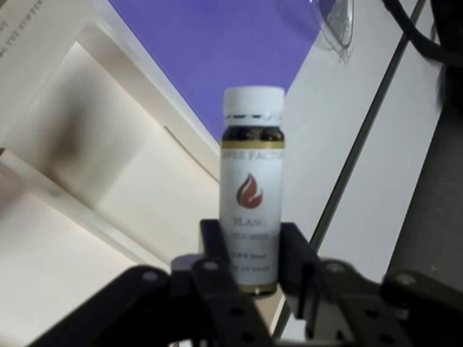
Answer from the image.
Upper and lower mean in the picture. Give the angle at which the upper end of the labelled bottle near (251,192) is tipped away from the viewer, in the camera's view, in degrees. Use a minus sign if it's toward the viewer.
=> -4
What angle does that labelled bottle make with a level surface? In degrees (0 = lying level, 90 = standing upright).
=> 1°
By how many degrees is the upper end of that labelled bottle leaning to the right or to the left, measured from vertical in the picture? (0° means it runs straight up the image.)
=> left by 1°
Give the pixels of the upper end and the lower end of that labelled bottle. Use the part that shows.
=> (249,86) and (254,296)
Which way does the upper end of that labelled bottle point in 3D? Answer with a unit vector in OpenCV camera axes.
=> [-0.03, -1.00, -0.03]
